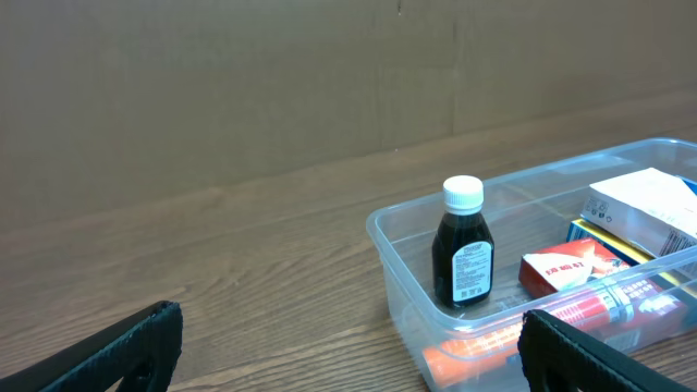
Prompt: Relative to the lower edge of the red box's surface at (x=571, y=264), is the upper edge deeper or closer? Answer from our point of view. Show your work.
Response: Normal (right, down, forward): (-0.17, -0.88, -0.45)
Result: deeper

